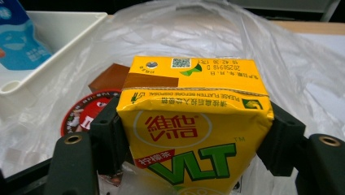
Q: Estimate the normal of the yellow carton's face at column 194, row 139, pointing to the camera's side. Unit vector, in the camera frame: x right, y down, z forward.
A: (-0.07, 0.55, -0.83)
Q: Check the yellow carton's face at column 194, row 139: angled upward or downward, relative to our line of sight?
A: downward
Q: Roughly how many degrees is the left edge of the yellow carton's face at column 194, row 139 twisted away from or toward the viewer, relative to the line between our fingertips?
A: 4 degrees away from the viewer
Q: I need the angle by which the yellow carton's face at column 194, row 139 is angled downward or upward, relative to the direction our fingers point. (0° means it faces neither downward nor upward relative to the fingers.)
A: 16 degrees downward
